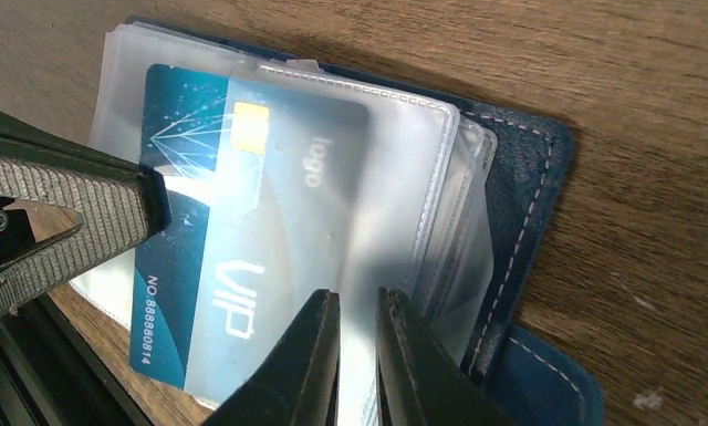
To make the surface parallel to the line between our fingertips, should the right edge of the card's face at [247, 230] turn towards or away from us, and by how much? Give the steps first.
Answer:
Normal (right, down, forward): [-0.26, 0.23, -0.94]
Line between the fingertips: [1.00, 0.00, -0.01]
Result: turn it 15 deg away from us
